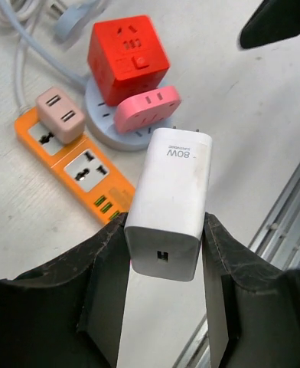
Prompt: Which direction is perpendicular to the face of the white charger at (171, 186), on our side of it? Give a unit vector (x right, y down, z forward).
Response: [-0.04, -0.57, -0.82]

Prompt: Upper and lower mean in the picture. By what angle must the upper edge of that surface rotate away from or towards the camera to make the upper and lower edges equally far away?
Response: Turn it 35 deg towards the camera

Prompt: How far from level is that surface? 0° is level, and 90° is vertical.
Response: 33 deg

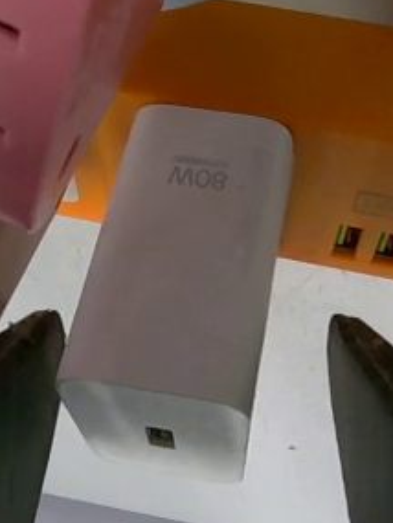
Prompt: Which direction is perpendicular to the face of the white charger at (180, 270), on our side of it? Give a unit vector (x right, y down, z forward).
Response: [-0.06, -0.45, -0.89]

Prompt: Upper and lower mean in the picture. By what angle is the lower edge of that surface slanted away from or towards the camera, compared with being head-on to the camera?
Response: 26 deg towards the camera

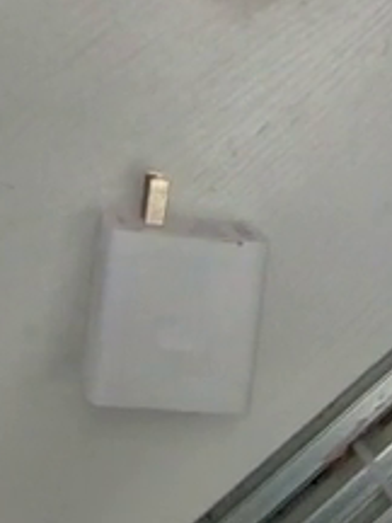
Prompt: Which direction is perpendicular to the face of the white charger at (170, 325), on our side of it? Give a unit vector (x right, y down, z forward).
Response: [0.16, 0.24, -0.96]

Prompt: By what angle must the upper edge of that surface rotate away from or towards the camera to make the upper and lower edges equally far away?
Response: Turn it 18 deg away from the camera

